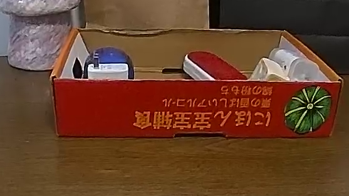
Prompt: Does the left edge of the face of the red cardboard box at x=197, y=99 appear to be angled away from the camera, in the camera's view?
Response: Nope

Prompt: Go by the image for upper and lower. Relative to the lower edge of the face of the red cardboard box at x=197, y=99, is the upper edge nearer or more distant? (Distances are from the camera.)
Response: Nearer

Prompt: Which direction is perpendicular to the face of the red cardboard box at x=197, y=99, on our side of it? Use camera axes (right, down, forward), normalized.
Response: [0.09, 0.43, -0.90]

